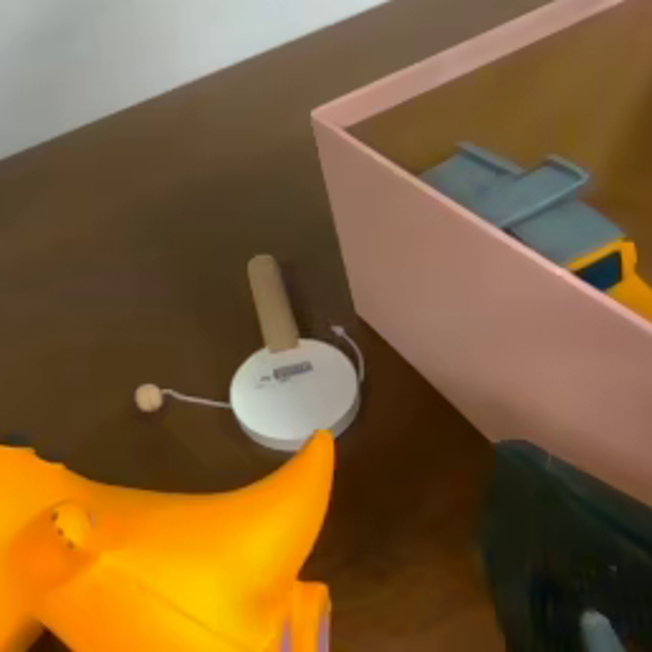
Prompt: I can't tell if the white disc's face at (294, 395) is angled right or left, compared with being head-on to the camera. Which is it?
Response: Left

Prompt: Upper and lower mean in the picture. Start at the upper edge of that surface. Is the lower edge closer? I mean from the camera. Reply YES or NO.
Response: YES

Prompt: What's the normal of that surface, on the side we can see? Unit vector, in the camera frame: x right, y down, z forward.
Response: (-0.21, -0.70, -0.68)

